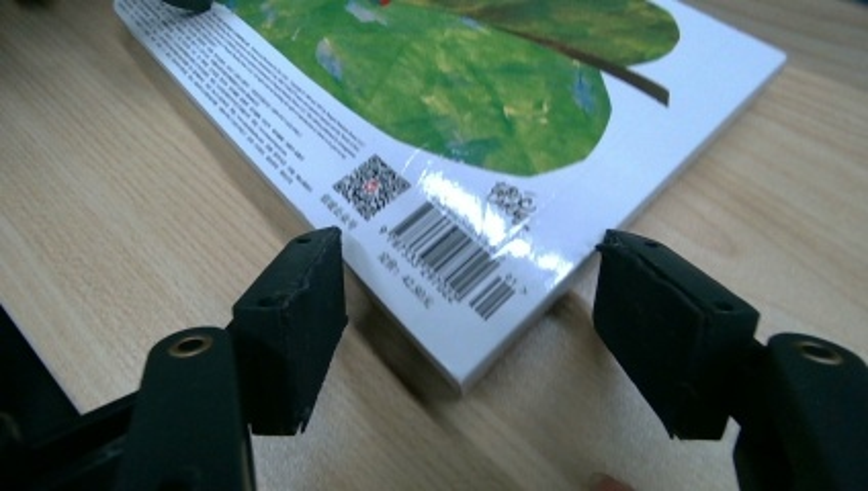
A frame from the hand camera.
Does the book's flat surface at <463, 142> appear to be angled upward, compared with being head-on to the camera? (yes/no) yes
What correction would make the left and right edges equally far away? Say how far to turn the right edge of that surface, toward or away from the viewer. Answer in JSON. {"turn": "away", "degrees": 1}
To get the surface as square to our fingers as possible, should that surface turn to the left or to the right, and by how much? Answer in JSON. {"turn": "right", "degrees": 6}
